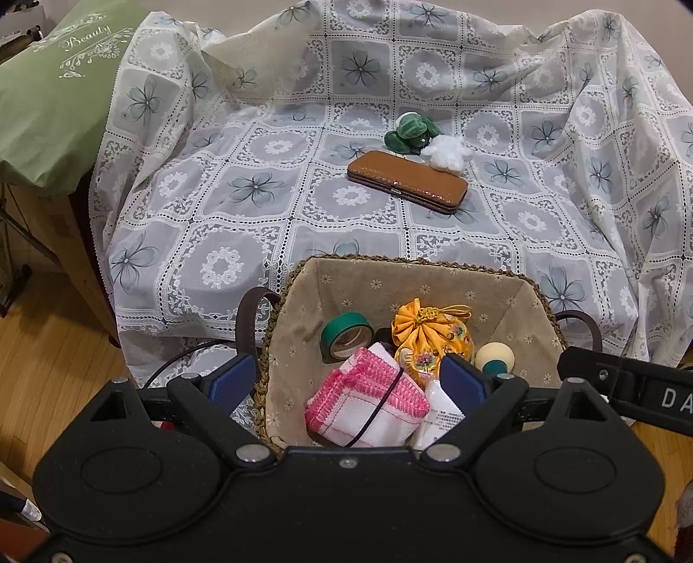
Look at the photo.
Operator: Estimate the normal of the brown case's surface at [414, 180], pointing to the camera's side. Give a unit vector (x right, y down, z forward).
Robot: x=-0.01, y=-0.64, z=-0.77
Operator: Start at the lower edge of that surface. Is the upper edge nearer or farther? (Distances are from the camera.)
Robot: farther
